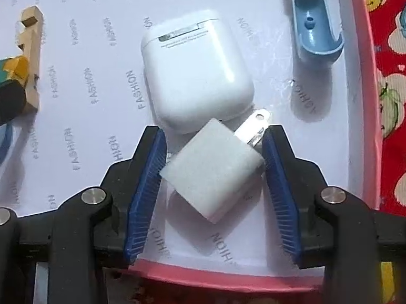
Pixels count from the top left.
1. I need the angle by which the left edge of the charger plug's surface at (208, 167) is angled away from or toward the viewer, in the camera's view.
away from the viewer by 9 degrees
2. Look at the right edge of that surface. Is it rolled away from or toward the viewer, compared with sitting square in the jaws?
toward the viewer
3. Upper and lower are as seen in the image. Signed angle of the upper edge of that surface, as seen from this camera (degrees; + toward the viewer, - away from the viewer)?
-11
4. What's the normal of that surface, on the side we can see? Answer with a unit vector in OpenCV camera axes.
[-0.18, -0.23, -0.96]
